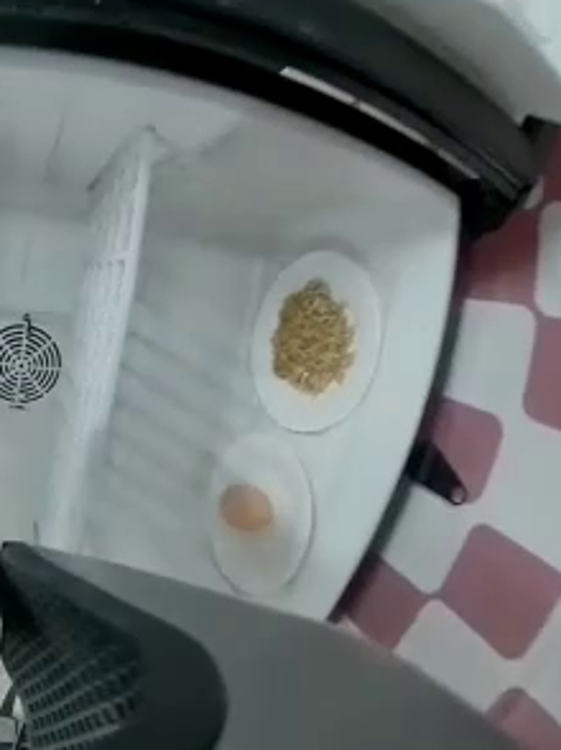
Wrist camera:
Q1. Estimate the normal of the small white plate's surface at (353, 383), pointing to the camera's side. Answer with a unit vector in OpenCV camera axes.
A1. (-0.73, -0.12, -0.67)

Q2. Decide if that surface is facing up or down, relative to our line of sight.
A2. up

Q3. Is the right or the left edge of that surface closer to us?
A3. the right edge

